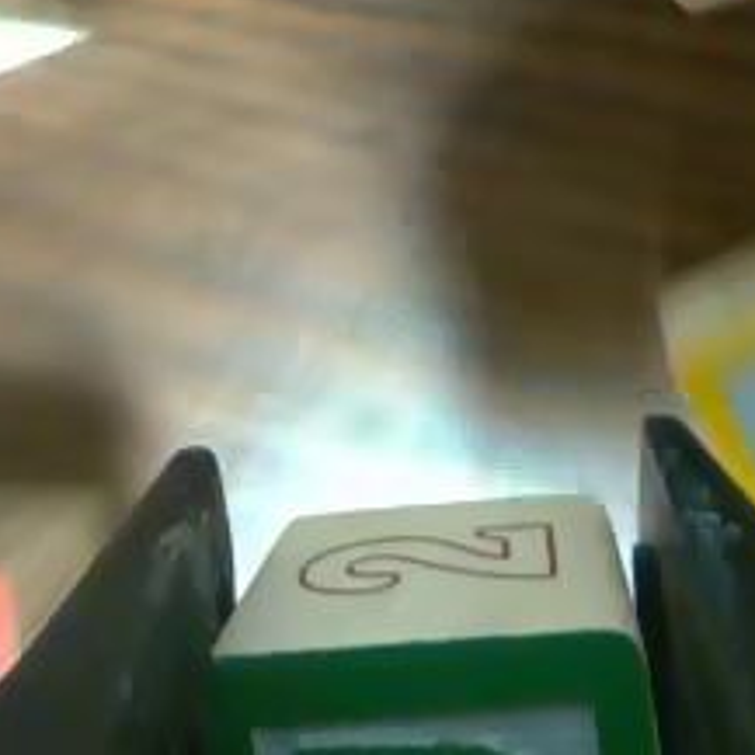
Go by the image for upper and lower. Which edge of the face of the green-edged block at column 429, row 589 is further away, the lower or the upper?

The upper edge.

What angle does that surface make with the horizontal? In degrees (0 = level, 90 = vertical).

89°.

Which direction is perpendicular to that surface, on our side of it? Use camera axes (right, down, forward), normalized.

(-0.07, -0.98, -0.21)

